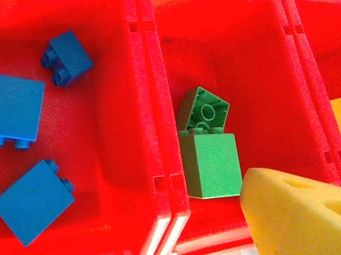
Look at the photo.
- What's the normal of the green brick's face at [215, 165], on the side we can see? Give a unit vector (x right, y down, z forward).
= x=0.50, y=-0.15, z=-0.86
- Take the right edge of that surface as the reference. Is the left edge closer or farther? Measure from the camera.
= closer
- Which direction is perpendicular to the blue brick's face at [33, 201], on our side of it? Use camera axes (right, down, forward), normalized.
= x=0.51, y=-0.12, z=-0.85
